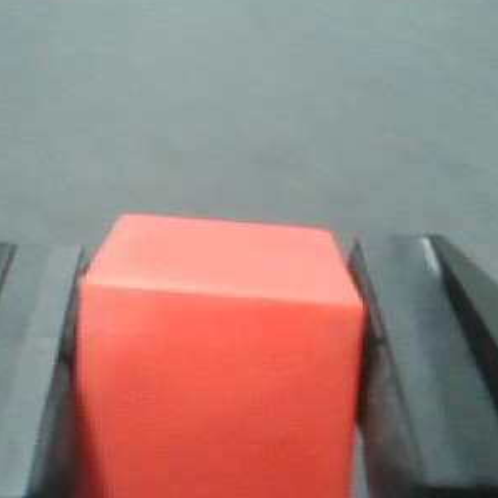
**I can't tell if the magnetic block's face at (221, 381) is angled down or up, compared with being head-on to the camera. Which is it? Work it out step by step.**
Normal (right, down, forward): [0.01, 0.29, -0.96]
Result: down

